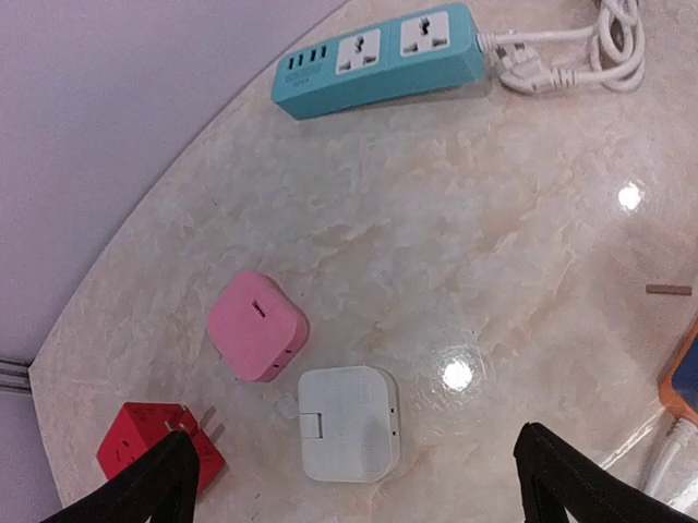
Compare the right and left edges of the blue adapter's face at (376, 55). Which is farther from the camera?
left
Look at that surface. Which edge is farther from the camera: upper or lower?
upper
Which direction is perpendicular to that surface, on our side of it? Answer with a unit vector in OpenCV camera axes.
[-0.51, -0.17, -0.85]
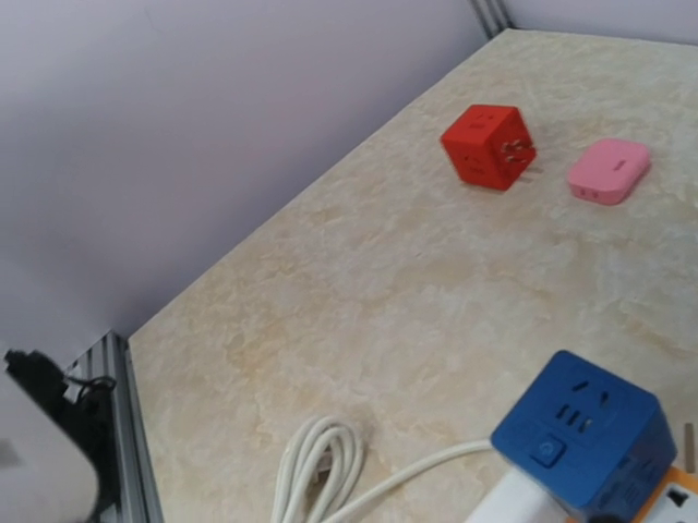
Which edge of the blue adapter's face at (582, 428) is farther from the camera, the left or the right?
left
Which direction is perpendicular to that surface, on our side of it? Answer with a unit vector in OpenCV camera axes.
[-0.52, -0.62, -0.59]
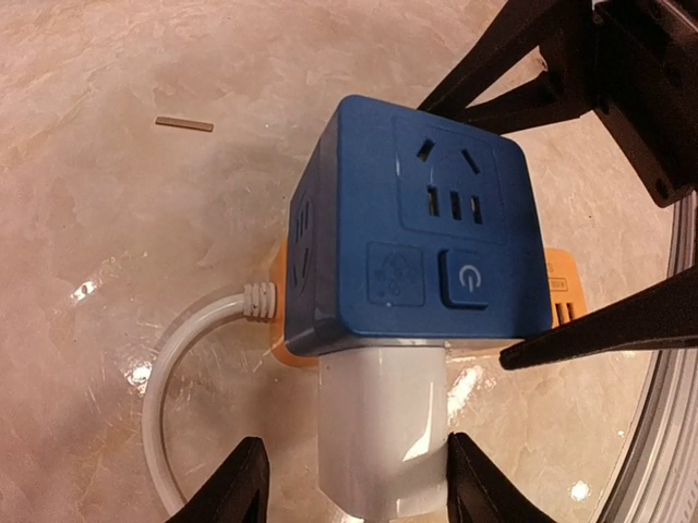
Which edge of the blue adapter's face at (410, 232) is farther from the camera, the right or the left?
right
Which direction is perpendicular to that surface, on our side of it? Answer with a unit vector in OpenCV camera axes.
[0.30, -0.28, -0.91]
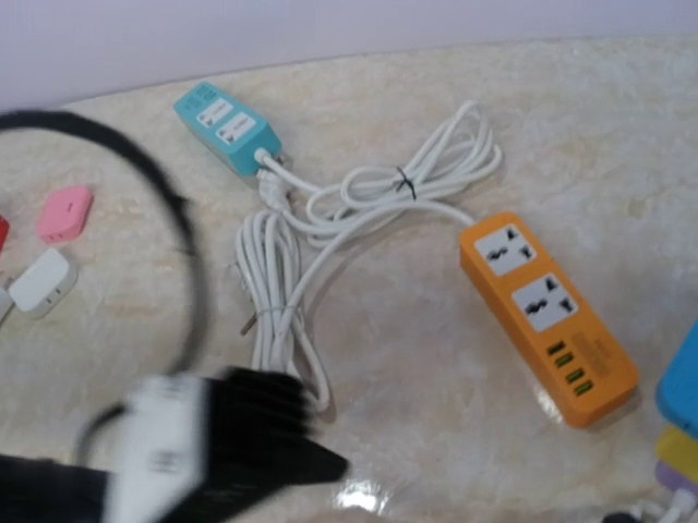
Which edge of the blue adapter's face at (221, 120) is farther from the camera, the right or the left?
left
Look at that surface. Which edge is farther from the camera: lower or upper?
upper
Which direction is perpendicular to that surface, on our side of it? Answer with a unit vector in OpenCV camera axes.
[-0.37, -0.55, -0.75]
